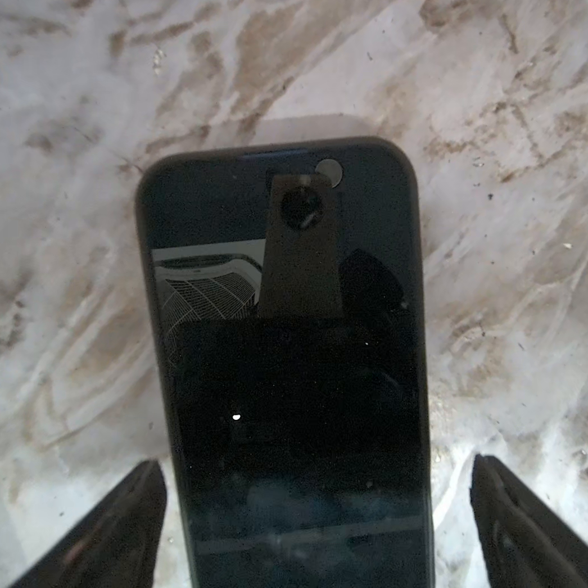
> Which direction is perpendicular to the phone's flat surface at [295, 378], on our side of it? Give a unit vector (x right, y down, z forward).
[0.00, 0.21, -0.98]
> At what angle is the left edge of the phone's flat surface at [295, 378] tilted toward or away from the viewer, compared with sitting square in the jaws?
3 degrees toward
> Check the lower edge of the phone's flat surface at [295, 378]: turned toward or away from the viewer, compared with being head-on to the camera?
away
